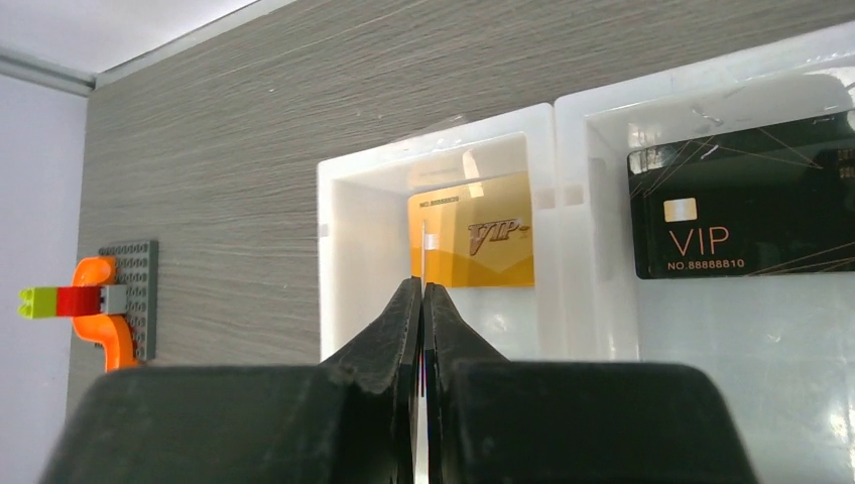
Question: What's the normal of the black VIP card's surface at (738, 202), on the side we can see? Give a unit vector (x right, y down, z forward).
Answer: x=-0.56, y=-0.02, z=-0.83

